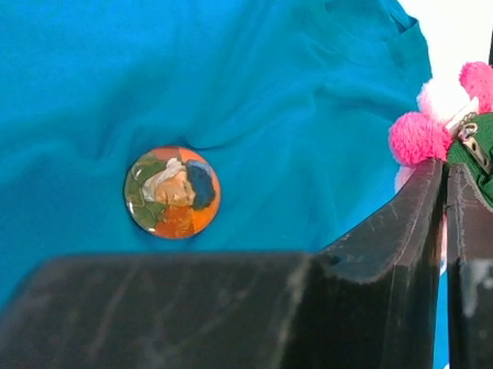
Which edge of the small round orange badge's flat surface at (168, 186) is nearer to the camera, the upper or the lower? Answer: The lower edge.
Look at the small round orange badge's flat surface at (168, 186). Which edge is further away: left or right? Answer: The right edge.
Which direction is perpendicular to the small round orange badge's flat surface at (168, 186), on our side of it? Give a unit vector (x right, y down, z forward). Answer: x=0.55, y=-0.22, z=-0.80
